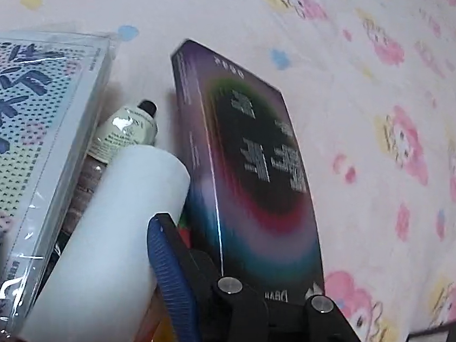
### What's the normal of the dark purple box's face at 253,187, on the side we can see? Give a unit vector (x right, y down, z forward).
[0.69, -0.40, -0.61]

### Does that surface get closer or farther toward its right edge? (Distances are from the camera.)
farther

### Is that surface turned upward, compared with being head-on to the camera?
yes

